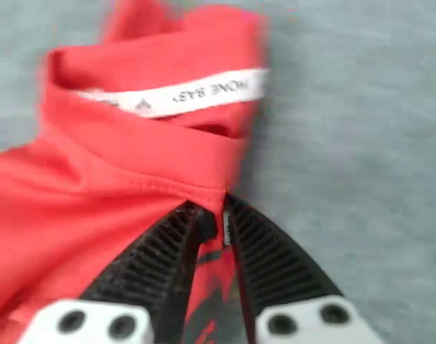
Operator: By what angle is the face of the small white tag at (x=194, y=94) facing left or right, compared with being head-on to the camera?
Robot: 11 degrees left
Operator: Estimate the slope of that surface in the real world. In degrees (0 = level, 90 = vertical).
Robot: 2 degrees
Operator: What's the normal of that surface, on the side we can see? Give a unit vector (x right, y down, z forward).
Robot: (-0.13, 0.24, -0.96)
